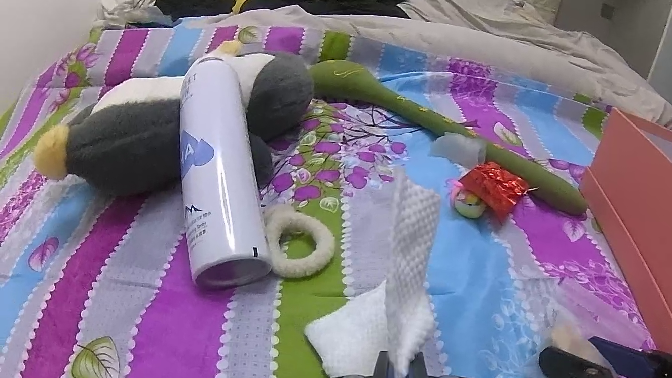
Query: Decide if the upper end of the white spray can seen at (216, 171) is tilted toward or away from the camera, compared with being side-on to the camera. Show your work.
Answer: Ends: upper (207, 56); lower (236, 286)
Axis, lower to upper (right, down, forward): [-0.27, -0.83, 0.49]
Result: Away
